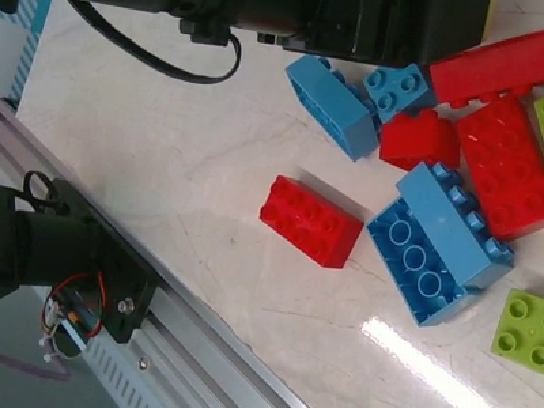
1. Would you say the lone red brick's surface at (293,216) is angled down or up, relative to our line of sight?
up
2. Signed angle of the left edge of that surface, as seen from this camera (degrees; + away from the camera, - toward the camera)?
39
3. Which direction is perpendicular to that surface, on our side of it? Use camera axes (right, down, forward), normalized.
[-0.65, -0.19, -0.74]
